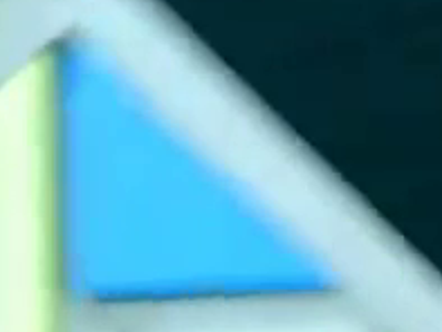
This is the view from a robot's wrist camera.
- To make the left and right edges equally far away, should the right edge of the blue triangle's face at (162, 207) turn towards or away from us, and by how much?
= Turn it 11° away from us.
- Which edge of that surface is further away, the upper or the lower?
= The upper edge.
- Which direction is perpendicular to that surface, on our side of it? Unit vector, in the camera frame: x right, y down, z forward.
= [-0.13, -0.20, -0.97]
